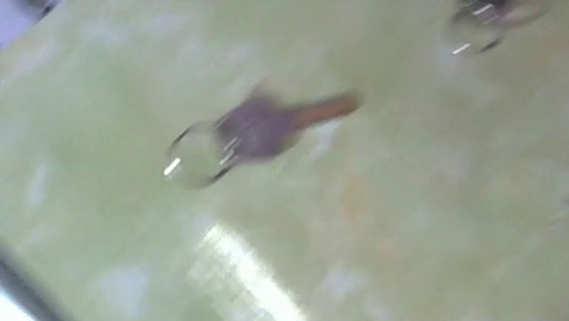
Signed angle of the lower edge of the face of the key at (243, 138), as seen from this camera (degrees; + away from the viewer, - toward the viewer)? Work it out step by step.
Normal (right, down, forward): x=-0.22, y=0.07, z=-0.97
Result: 2

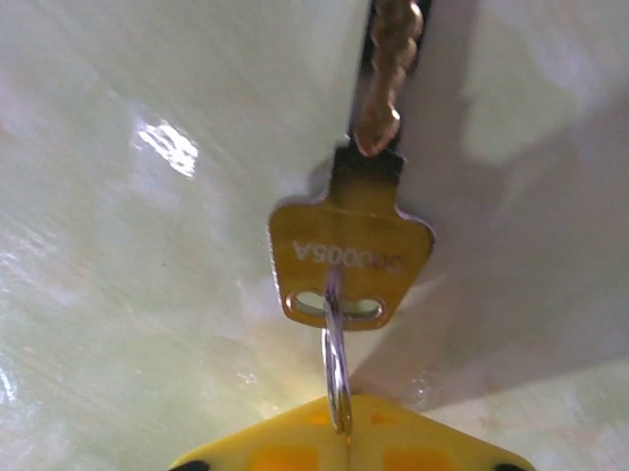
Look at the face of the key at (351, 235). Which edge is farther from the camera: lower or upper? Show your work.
Normal (right, down, forward): x=-0.09, y=0.52, z=-0.85
Result: the lower edge

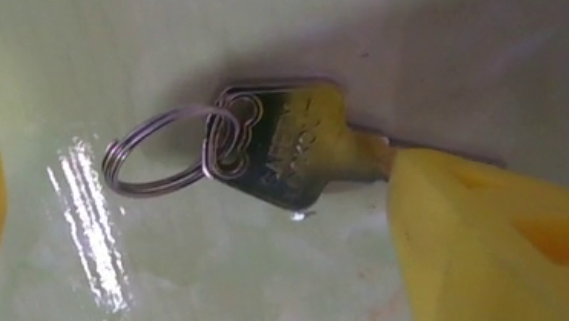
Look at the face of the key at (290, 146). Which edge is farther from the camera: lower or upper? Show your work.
Normal (right, down, forward): x=0.23, y=0.49, z=-0.84
Result: the lower edge

